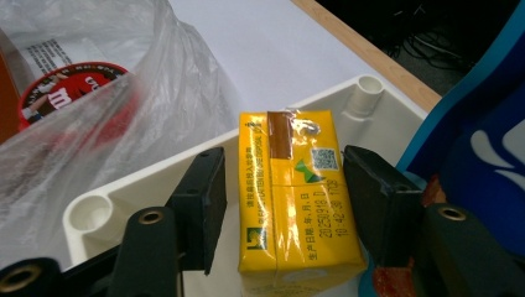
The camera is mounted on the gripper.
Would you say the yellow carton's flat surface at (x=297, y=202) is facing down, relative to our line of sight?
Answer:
No.
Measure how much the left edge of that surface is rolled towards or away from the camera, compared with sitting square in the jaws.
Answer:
0 degrees.
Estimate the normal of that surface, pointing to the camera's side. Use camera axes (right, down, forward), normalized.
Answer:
x=0.02, y=-0.48, z=-0.88
